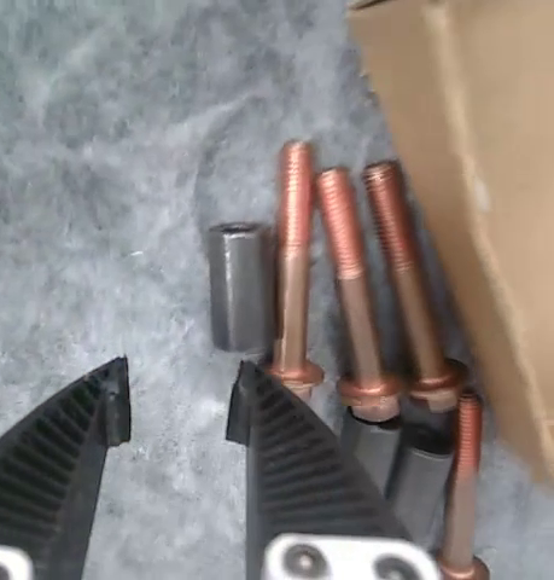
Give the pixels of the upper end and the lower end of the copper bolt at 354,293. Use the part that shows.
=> 333,168 and 377,421
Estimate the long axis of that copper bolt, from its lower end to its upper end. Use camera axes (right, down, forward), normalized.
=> (-0.19, -0.96, -0.22)
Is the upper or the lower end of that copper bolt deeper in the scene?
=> Lower
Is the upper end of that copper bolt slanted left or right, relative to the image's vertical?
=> Left
